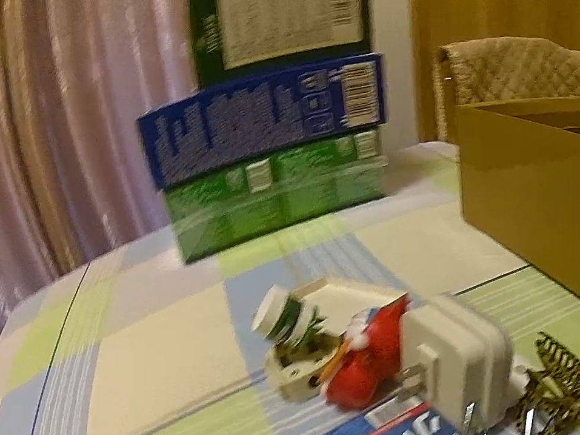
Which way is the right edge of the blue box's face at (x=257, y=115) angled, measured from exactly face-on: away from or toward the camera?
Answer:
Away
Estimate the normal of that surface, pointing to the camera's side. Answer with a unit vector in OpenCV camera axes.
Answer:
(0.23, 0.29, -0.93)
